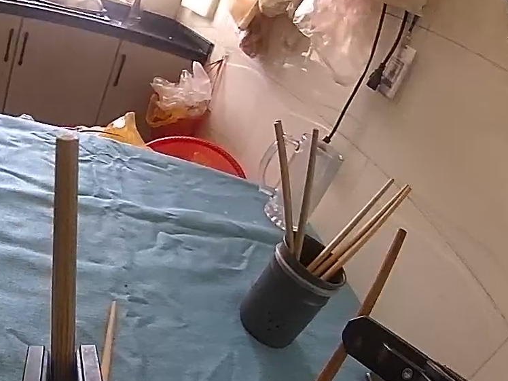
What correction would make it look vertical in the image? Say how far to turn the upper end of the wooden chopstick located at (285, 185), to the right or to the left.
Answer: turn it right by 5 degrees
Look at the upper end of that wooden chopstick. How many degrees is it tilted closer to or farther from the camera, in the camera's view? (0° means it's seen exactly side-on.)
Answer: closer by 15 degrees
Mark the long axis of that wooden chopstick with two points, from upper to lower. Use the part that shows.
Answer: (277, 119) and (289, 251)
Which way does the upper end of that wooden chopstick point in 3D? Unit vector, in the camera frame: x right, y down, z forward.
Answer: (-0.10, -0.96, -0.26)
